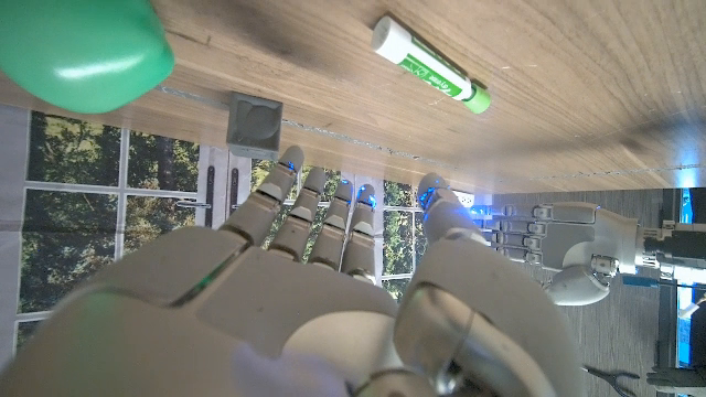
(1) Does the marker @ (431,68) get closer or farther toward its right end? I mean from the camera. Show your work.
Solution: Ends: right (488,106); left (374,30)
Axis, left to right (right, down, forward): [0.81, 0.09, 0.58]
Result: Farther
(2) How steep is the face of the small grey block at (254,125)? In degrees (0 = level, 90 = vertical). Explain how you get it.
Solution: Normal (right, down, forward): [0.38, -0.11, -0.92]
Up: [-0.08, 0.99, -0.07]
Result: 86°
